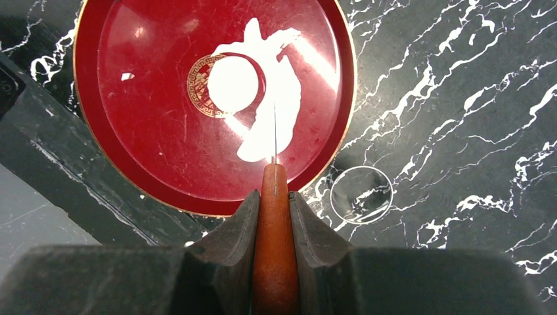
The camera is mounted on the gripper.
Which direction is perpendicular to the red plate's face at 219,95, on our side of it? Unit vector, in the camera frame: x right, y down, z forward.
(-0.04, 0.26, -0.97)
